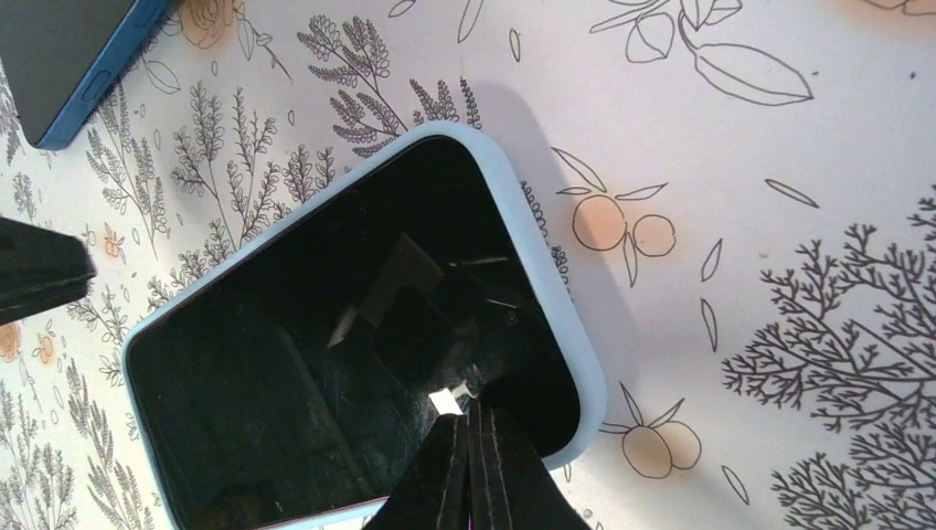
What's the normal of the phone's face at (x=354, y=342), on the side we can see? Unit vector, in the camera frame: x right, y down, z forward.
(-0.44, 0.07, -0.89)
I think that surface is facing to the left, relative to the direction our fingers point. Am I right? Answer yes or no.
Yes.
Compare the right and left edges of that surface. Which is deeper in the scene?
The left edge.
